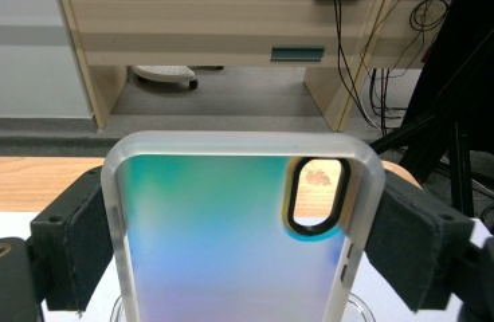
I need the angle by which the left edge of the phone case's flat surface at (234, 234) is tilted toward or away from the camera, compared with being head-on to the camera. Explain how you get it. Normal (right, down, forward): [0.15, 0.39, -0.91]
Result: Toward by 8°
